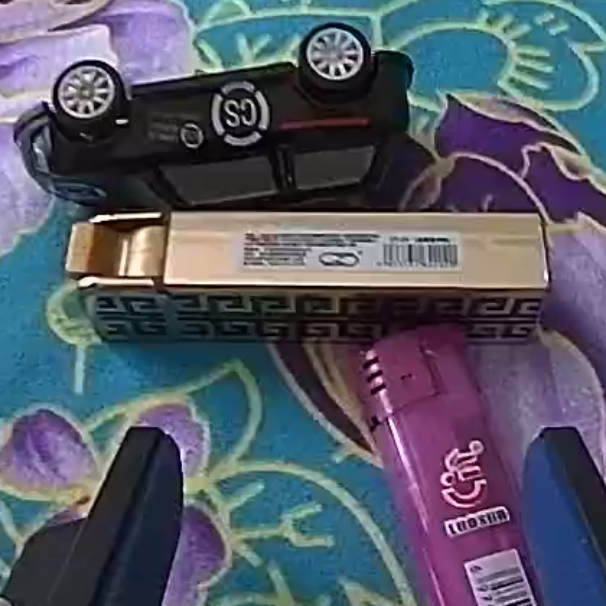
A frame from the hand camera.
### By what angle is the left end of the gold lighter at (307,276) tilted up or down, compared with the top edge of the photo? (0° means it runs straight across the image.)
0°

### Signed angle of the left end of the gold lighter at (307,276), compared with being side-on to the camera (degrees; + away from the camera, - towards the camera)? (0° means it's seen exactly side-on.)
4

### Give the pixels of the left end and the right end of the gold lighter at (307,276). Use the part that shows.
(66,276) and (547,274)

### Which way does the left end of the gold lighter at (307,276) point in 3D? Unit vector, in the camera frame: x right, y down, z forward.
(-1.00, 0.00, 0.07)

